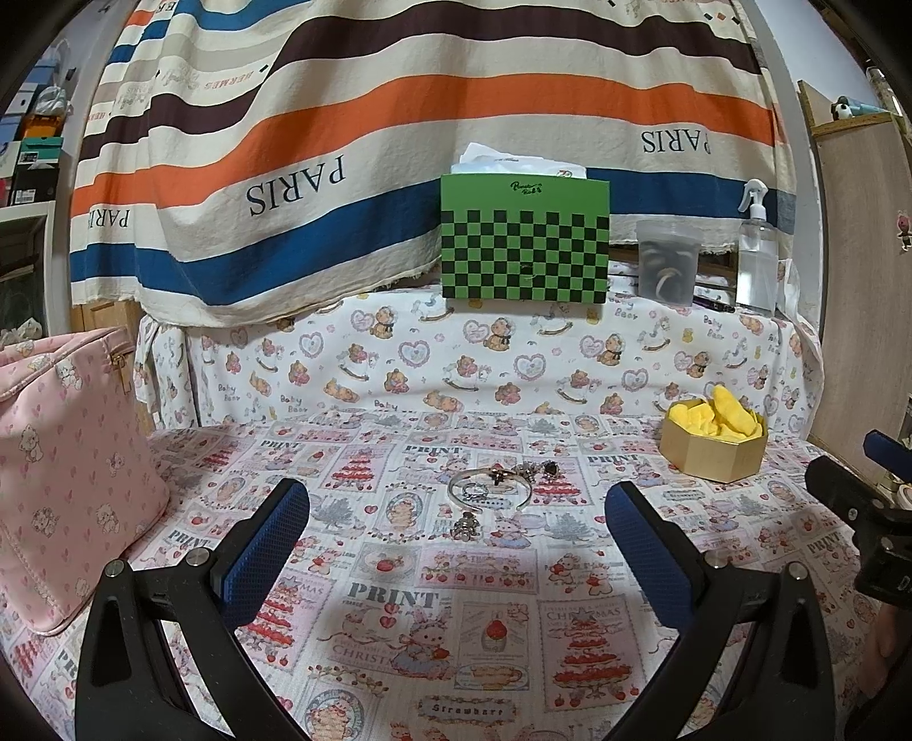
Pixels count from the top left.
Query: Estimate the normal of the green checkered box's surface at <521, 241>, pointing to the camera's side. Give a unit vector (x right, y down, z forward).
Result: [-0.11, 0.36, -0.93]
